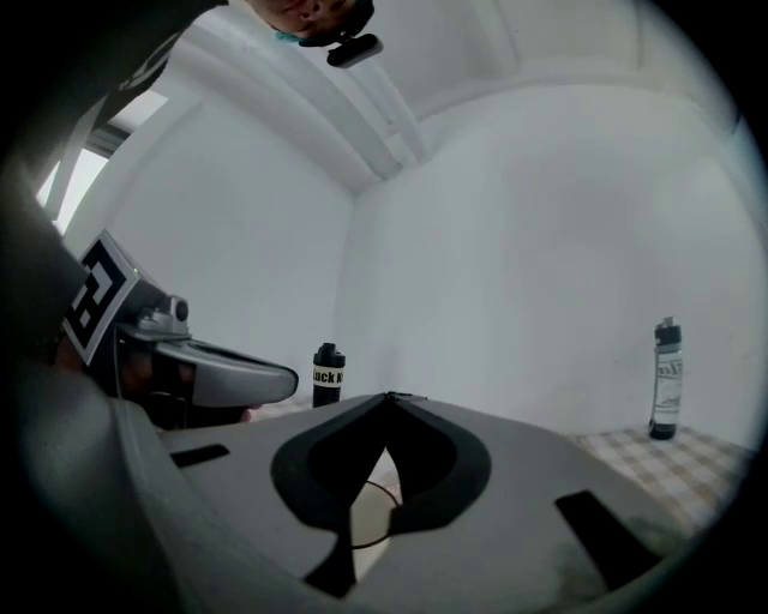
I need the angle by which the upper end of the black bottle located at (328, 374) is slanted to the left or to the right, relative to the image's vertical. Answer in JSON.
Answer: {"direction": "right", "degrees": 5}
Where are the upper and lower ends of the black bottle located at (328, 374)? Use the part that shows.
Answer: (331, 342) and (326, 407)
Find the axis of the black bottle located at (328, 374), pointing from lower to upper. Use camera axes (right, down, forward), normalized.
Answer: x=0.07, y=-0.98, z=0.20
